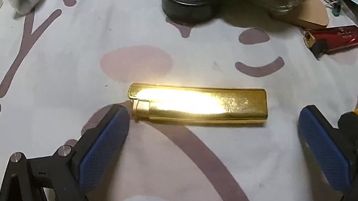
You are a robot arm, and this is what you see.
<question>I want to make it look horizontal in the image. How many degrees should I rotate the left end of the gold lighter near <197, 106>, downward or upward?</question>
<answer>Turn it 2 deg down.</answer>
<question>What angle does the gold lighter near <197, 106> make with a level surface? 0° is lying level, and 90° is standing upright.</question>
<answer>2 deg.</answer>
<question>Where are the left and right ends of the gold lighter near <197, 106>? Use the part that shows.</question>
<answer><127, 100> and <267, 106></answer>
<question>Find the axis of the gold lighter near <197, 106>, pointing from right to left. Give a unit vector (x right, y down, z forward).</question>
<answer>x=-1.00, y=-0.05, z=0.07</answer>
